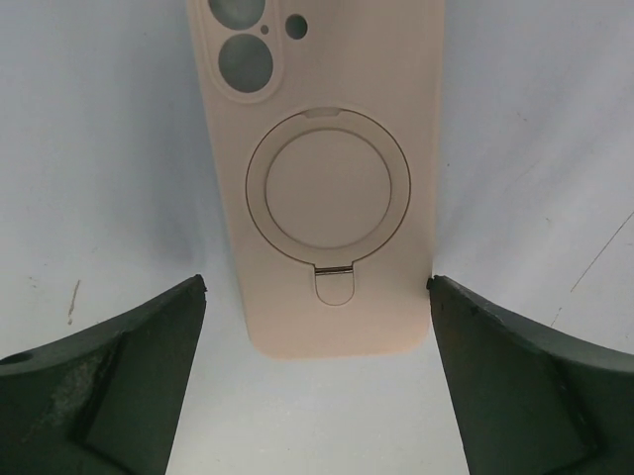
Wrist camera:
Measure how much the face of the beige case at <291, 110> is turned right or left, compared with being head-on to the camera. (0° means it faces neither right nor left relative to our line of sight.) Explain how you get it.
Normal (right, down, forward): (0.00, 0.39, -0.92)
Result: Left by 4 degrees.
